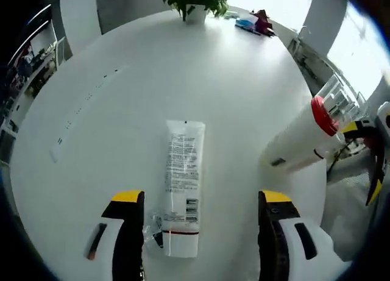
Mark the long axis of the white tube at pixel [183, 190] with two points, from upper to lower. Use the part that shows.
[187, 121] and [182, 257]
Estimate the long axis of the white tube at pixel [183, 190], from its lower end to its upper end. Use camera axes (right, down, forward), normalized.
x=0.01, y=-0.83, z=0.55
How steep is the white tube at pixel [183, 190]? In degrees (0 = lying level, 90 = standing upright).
8°
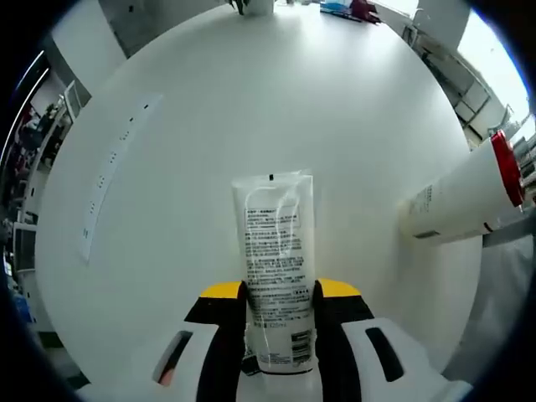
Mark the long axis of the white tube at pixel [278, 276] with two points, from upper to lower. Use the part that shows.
[265, 175] and [293, 374]
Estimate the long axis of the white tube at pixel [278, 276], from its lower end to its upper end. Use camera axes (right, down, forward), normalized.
x=-0.13, y=-0.99, z=-0.02
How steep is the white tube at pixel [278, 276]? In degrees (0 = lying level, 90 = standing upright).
20°
